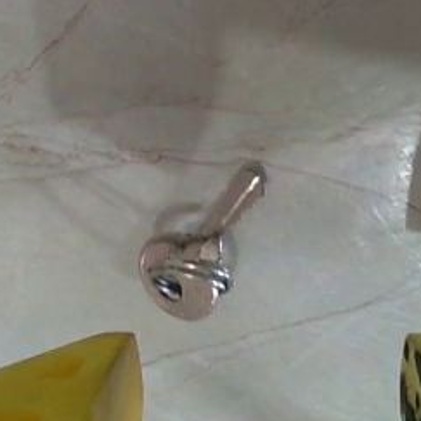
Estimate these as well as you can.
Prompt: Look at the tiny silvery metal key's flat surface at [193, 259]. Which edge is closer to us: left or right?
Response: right

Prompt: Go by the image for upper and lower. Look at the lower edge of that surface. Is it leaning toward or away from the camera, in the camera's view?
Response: away

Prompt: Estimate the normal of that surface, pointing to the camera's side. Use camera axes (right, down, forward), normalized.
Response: [-0.32, 0.50, -0.80]

